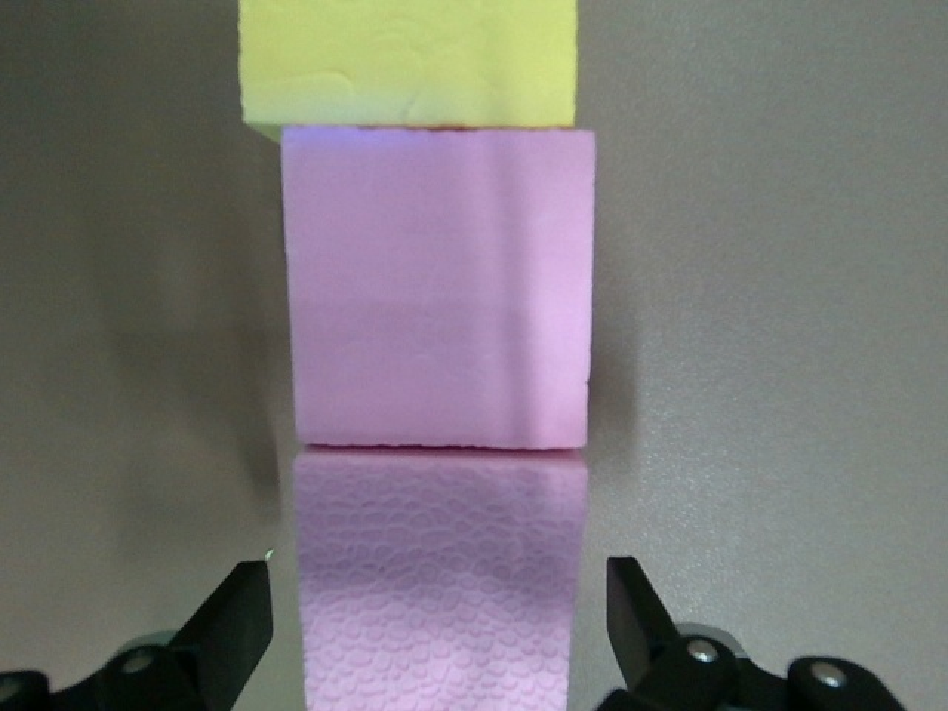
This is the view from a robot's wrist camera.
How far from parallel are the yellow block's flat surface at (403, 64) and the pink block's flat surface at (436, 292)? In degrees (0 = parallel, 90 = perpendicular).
0°
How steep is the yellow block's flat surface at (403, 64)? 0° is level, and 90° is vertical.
2°
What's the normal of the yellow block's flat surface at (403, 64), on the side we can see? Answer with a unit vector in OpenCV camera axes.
[-0.05, 0.19, -0.98]
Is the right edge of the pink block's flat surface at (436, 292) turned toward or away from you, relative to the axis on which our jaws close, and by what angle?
toward me by 3°
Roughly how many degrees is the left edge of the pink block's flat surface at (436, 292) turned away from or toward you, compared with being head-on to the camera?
away from me by 6°
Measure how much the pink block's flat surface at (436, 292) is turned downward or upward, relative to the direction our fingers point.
downward by 5°
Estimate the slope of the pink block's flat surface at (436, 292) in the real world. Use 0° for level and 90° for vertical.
2°
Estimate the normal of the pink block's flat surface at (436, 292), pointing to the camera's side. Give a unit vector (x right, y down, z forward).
[-0.05, 0.19, -0.98]
